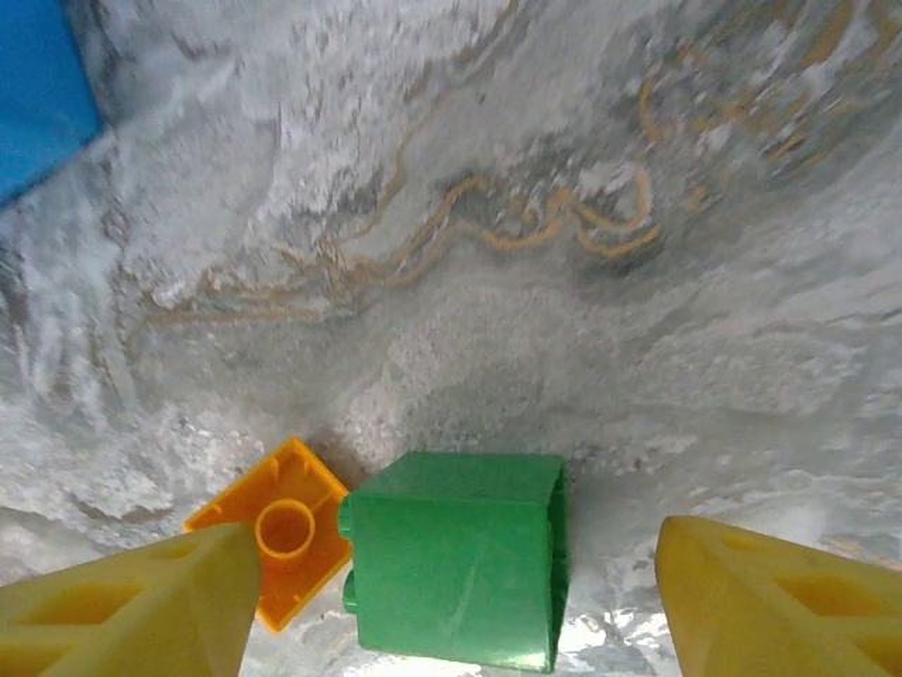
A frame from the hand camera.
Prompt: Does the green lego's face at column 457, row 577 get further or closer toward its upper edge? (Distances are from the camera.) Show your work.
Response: Normal (right, down, forward): [-0.29, 0.08, -0.95]
Result: Closer.

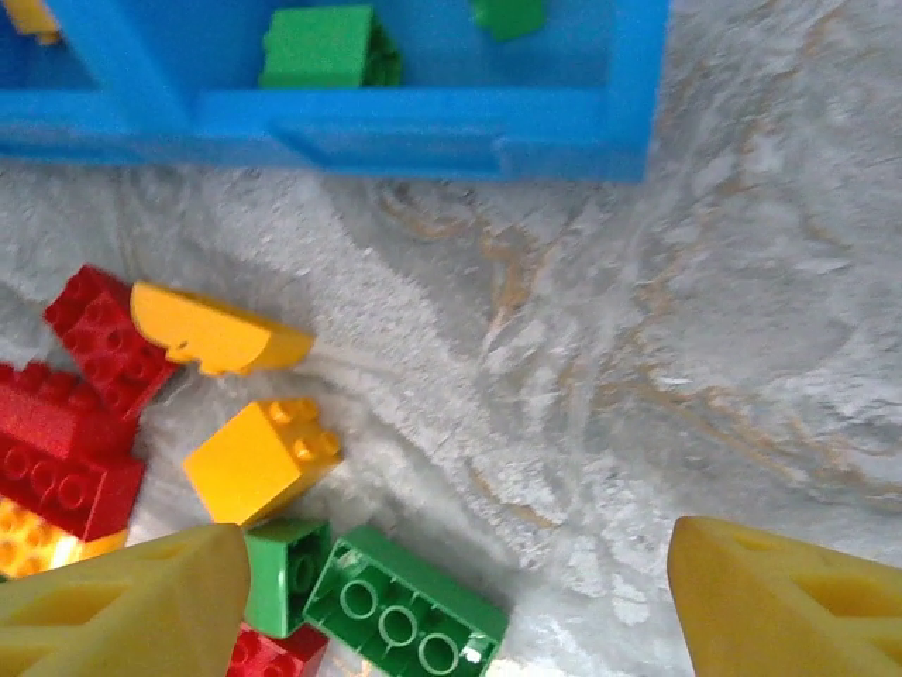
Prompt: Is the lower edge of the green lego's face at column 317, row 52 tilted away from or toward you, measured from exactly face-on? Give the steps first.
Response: Normal (right, down, forward): [-0.27, -0.07, -0.96]
Result: Toward.

